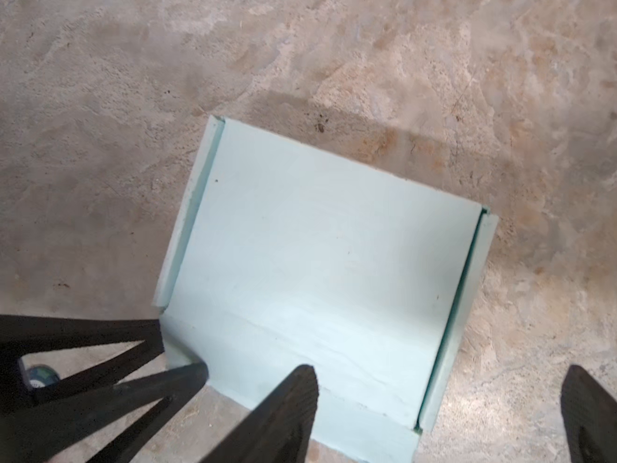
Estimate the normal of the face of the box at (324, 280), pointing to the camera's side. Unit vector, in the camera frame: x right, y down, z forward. [-0.49, 0.03, -0.87]
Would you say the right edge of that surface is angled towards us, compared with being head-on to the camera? Yes.
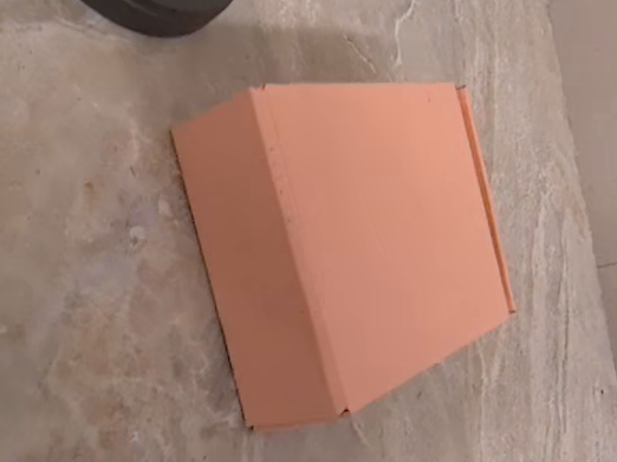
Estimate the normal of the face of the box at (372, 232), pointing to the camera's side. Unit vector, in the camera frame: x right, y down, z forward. [0.78, -0.23, -0.58]
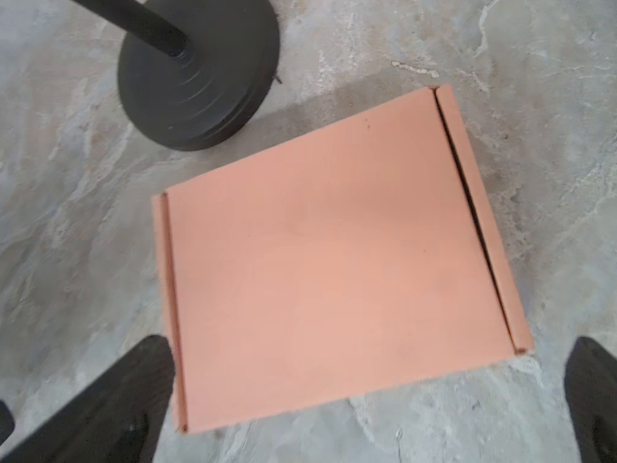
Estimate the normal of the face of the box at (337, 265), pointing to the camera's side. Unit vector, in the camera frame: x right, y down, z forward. [-0.41, -0.03, -0.91]
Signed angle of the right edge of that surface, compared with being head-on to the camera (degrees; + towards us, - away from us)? 20
